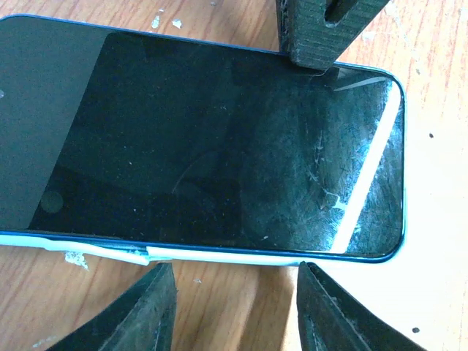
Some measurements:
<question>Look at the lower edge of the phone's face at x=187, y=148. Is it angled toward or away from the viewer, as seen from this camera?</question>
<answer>toward</answer>
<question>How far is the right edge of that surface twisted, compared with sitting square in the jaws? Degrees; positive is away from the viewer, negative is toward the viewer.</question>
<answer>8</answer>
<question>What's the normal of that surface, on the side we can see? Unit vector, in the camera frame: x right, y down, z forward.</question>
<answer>x=0.12, y=-0.19, z=-0.97</answer>
